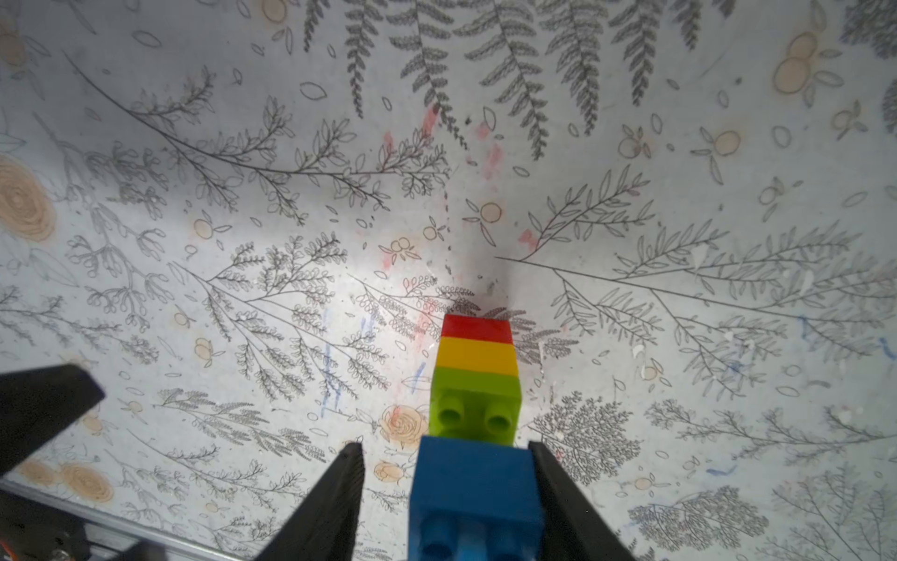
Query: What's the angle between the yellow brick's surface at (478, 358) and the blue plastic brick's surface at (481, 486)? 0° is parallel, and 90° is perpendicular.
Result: 4°
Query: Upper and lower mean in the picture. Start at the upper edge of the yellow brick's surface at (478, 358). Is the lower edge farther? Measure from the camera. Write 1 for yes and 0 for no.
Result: 0
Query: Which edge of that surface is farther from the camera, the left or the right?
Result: right
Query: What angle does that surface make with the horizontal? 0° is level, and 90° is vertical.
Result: 90°
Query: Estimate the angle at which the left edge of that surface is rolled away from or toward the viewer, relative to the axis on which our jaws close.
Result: toward by 4°
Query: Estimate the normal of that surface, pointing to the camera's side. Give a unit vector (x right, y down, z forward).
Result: x=0.08, y=-0.92, z=-0.39
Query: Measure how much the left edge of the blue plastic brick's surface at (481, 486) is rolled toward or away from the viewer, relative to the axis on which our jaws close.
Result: toward by 3°
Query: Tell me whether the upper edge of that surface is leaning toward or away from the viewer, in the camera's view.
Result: away
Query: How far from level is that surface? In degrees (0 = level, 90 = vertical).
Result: 86°
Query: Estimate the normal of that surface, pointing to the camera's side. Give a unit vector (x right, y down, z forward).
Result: x=0.06, y=-0.89, z=-0.45
